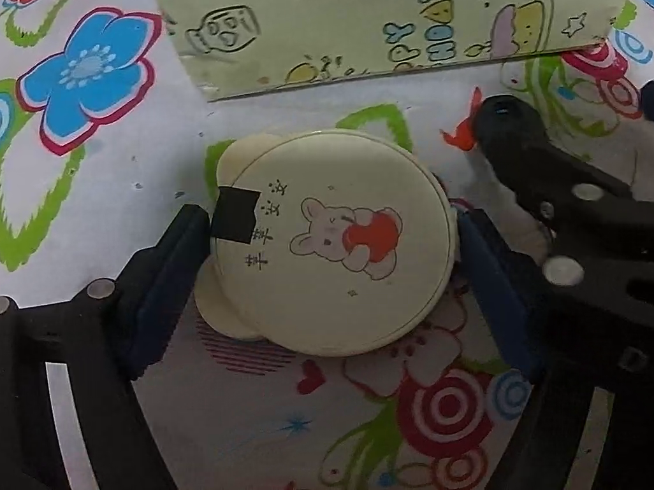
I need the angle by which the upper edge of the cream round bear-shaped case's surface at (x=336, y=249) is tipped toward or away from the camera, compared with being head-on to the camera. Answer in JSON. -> {"direction": "away", "degrees": 17}
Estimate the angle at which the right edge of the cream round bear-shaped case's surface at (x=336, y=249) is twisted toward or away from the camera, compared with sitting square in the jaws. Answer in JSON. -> {"direction": "toward", "degrees": 1}
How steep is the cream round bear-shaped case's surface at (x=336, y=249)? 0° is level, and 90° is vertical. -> 1°
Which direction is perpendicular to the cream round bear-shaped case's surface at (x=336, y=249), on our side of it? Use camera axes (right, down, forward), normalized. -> x=-0.01, y=-0.30, z=-0.95
